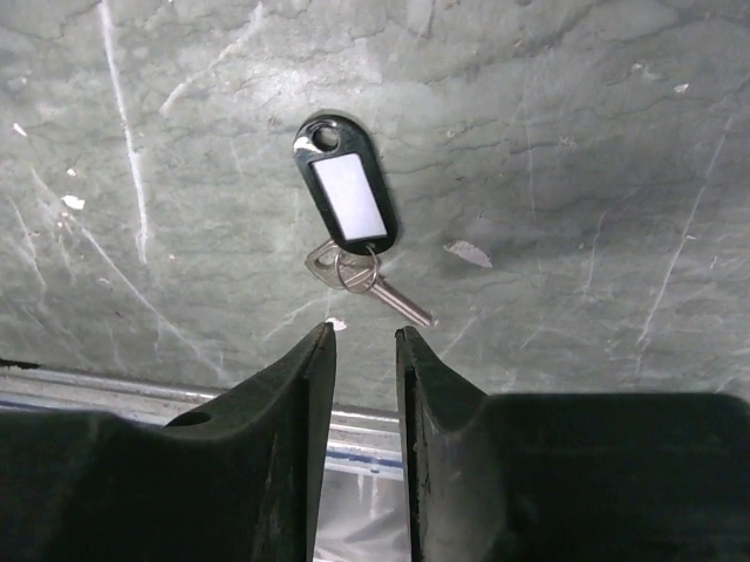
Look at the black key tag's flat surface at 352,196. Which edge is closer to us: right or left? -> Right.
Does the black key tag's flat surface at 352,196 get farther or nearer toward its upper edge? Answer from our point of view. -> Nearer.
